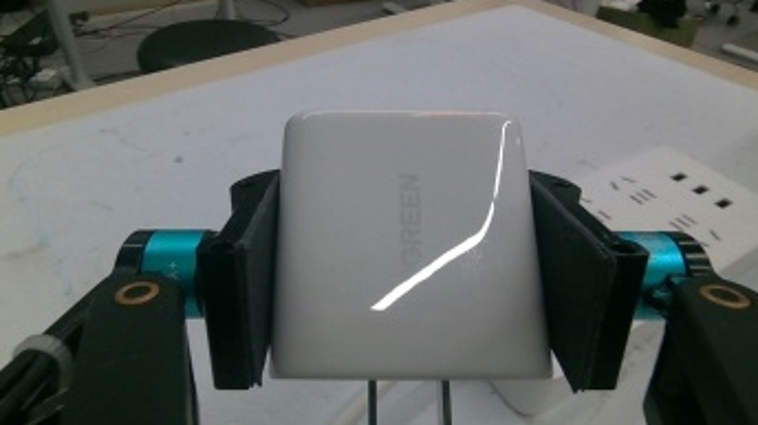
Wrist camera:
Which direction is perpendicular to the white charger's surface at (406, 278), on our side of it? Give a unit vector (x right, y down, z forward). [0.04, -0.27, -0.96]
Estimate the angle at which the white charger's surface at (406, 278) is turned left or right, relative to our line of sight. 6 degrees right
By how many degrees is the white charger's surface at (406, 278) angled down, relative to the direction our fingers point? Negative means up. -34
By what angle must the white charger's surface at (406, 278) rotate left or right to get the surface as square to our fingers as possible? 0 degrees
